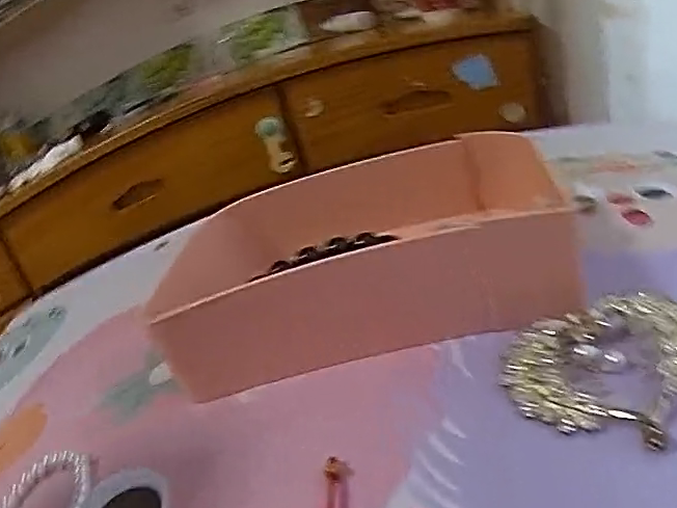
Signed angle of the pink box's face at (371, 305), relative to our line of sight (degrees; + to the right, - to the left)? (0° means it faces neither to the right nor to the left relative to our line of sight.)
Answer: -3
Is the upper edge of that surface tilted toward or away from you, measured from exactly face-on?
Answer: Toward
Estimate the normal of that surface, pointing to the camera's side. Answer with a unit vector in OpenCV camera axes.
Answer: x=-0.09, y=0.43, z=-0.90
